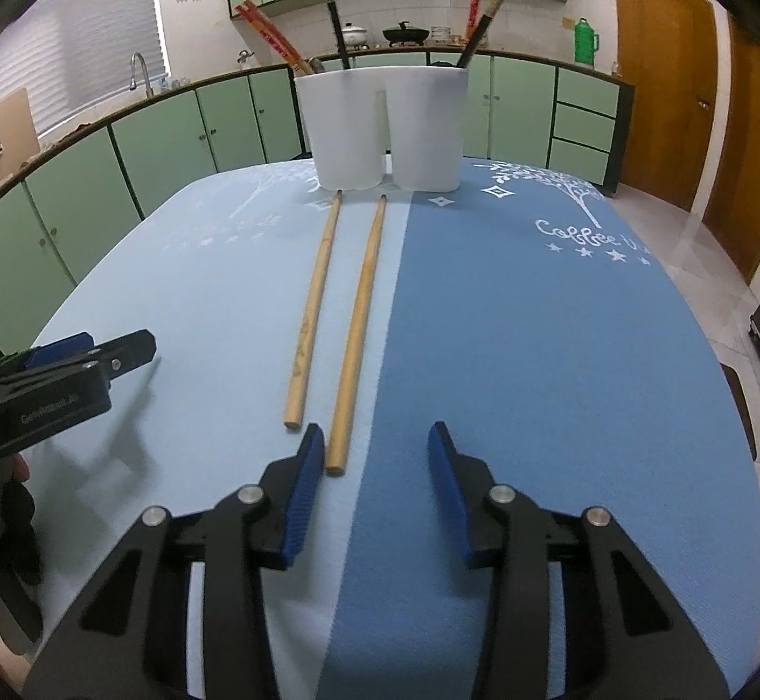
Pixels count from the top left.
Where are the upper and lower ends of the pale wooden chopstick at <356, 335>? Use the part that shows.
<382, 195> and <334, 476>
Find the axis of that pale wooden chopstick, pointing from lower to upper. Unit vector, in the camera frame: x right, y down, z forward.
x=0.08, y=-0.76, z=0.65
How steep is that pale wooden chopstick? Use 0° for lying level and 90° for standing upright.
0°
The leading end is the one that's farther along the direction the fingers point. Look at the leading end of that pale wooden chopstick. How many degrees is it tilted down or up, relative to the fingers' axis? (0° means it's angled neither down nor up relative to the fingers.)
up by 35°
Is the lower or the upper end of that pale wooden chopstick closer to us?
lower
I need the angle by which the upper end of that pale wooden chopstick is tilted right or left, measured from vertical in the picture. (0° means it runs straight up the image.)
right by 10°
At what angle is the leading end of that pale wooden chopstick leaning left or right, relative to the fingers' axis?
right by 6°
